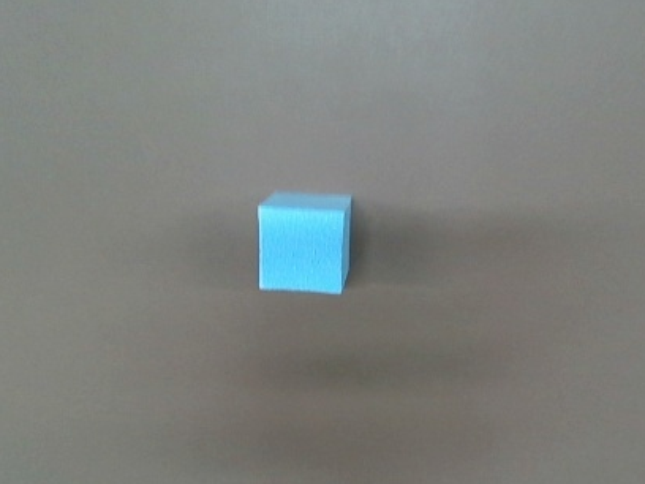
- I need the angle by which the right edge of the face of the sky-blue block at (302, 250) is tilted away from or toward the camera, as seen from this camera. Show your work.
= Normal (right, down, forward): x=-0.10, y=0.25, z=-0.96
Result: 8° toward the camera
